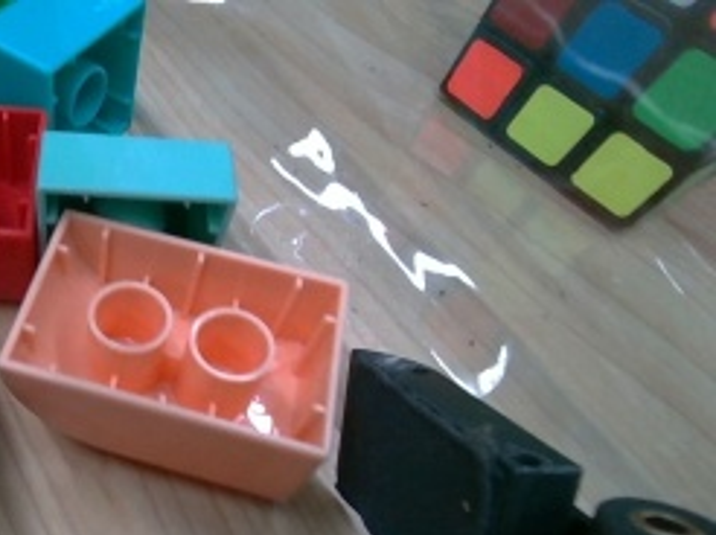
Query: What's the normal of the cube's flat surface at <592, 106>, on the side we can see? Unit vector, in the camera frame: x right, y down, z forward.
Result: [-0.64, 0.37, -0.67]
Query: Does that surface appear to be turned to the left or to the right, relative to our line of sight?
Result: left
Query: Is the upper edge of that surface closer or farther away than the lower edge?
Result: closer
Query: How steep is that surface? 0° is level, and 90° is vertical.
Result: 89 deg
